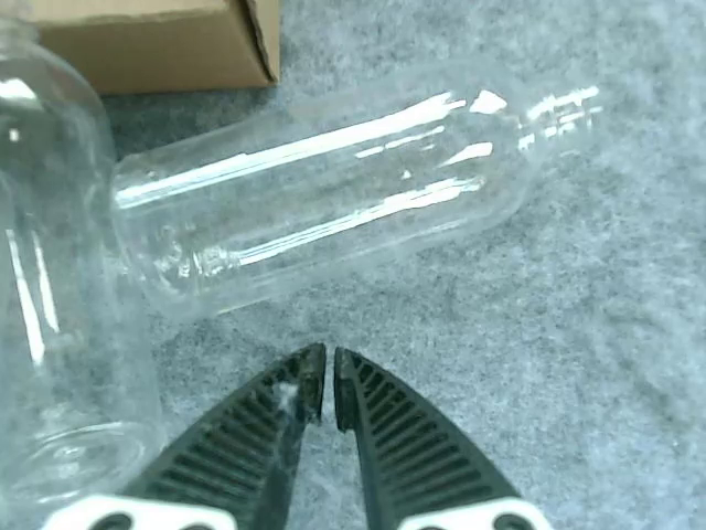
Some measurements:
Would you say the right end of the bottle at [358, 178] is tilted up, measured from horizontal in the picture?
Yes
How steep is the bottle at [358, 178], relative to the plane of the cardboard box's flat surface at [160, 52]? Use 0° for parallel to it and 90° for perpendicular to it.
14 deg
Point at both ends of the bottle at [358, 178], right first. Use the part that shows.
[602, 101] and [124, 250]
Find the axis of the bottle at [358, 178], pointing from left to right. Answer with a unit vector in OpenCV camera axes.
x=0.95, y=-0.30, z=-0.03
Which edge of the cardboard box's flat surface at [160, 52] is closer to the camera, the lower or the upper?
The upper edge
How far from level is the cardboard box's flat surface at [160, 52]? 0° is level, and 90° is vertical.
84 deg
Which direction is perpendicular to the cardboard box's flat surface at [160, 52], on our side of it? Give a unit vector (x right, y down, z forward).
x=0.06, y=1.00, z=-0.04
